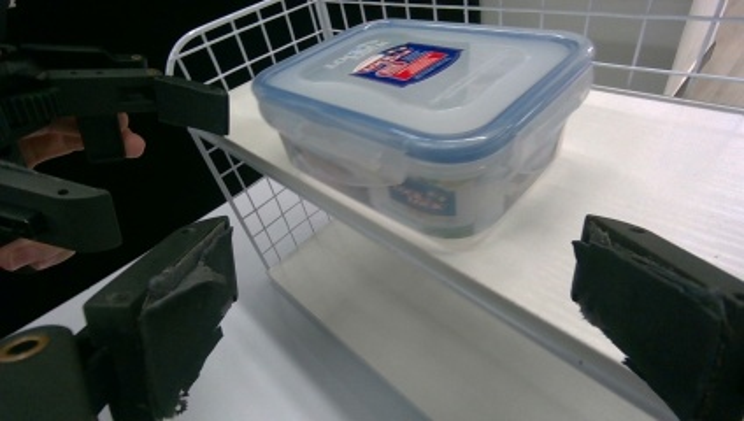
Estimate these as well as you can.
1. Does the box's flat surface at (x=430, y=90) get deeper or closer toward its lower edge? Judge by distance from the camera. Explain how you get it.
Normal (right, down, forward): (-0.16, -0.72, -0.68)
Result: Closer
